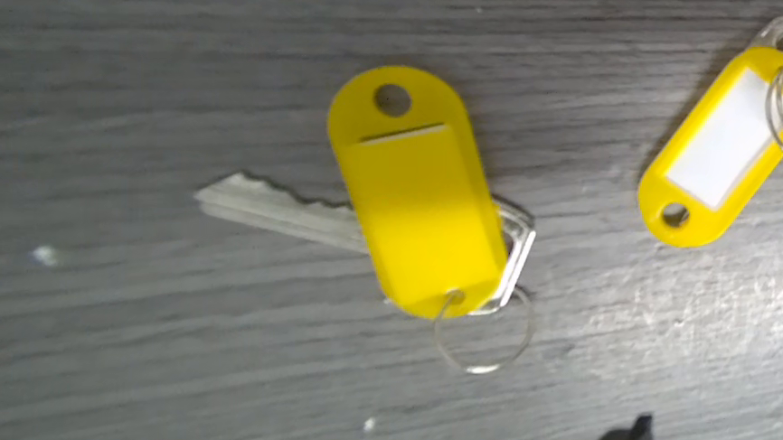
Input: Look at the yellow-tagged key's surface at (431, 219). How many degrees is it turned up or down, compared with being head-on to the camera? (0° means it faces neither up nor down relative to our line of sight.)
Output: down by 21°
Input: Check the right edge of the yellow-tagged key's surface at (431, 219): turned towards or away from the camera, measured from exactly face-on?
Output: towards the camera
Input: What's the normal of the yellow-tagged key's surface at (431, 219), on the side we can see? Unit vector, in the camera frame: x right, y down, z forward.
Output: [-0.28, 0.34, -0.90]
